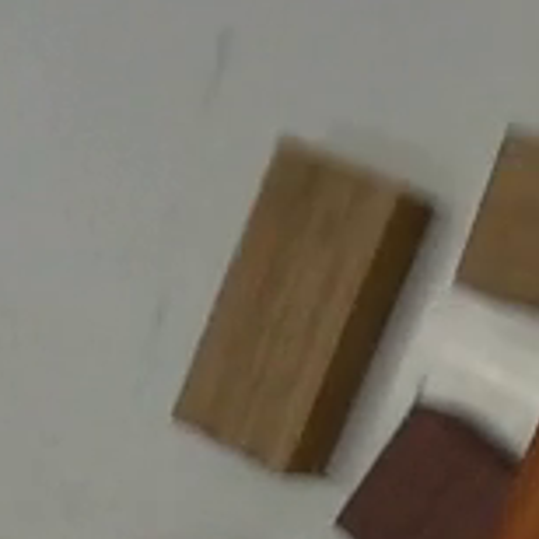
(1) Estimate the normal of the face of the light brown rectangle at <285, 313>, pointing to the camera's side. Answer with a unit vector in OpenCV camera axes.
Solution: x=-0.50, y=-0.17, z=-0.85
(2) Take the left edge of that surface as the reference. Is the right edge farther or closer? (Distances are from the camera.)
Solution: closer
